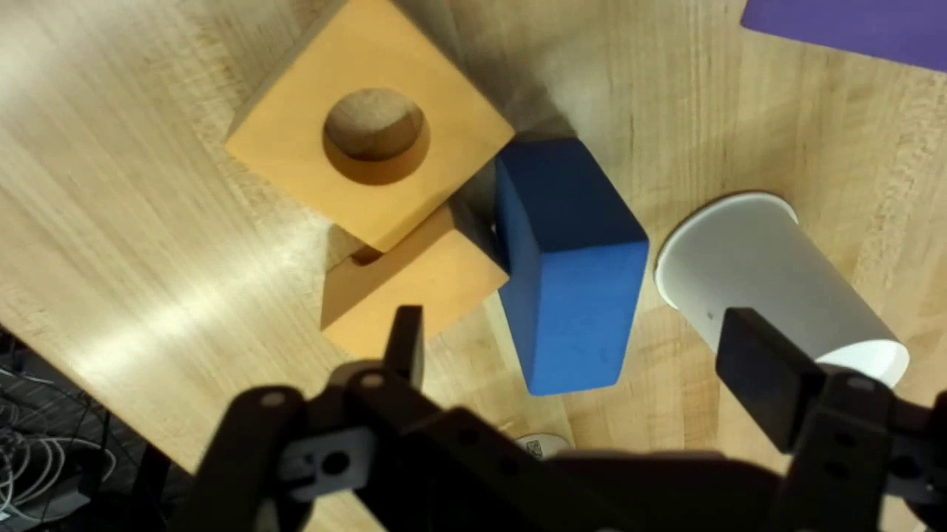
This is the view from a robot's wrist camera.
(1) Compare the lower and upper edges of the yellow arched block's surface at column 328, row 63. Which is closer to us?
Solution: Upper
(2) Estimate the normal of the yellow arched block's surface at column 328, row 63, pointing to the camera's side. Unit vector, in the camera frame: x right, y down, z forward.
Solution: x=0.22, y=0.63, z=-0.74
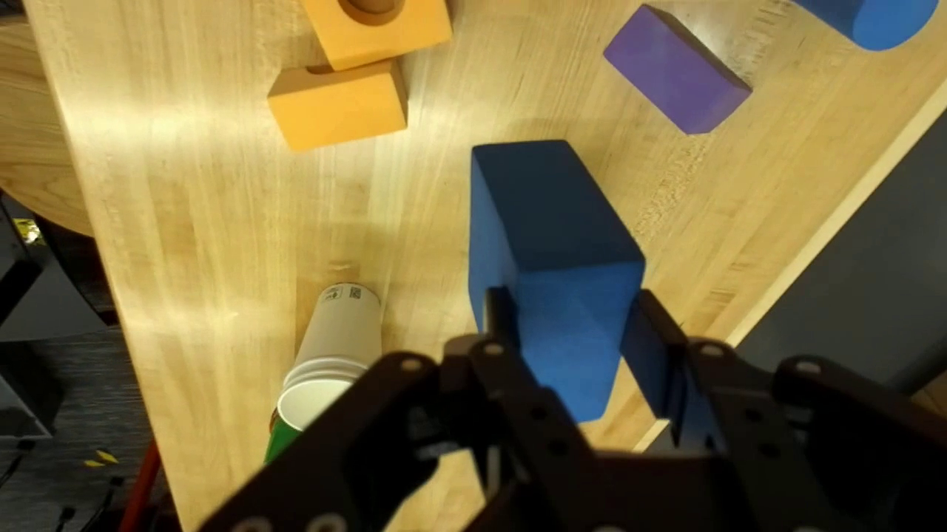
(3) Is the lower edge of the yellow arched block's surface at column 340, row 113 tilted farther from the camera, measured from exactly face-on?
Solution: Yes
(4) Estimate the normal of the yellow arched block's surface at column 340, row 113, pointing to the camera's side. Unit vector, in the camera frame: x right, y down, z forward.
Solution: x=0.06, y=0.67, z=-0.74
